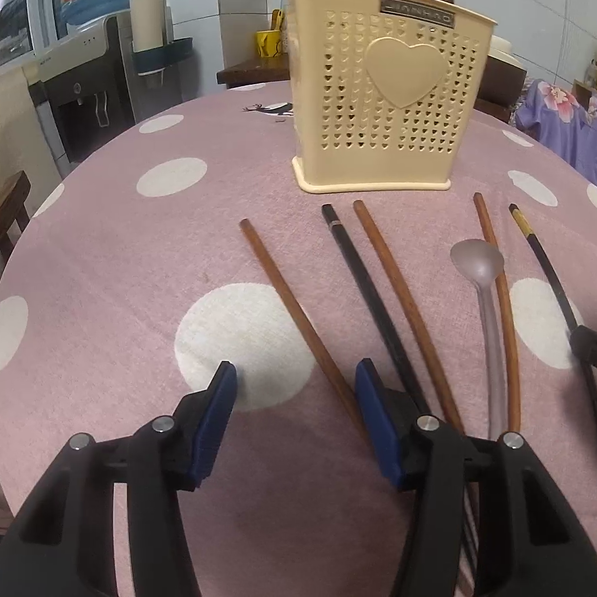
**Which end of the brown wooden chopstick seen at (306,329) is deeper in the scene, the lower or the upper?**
the upper end

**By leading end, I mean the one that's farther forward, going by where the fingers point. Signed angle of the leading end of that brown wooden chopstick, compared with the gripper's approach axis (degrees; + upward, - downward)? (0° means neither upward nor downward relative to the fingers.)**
35

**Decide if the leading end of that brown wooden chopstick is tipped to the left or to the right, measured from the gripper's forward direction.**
to the left

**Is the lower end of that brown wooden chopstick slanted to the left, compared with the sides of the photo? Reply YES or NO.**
NO

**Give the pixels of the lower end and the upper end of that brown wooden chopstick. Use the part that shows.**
(371,437) and (242,220)

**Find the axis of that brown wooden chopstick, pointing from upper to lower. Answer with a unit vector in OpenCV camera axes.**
x=0.44, y=0.72, z=-0.54

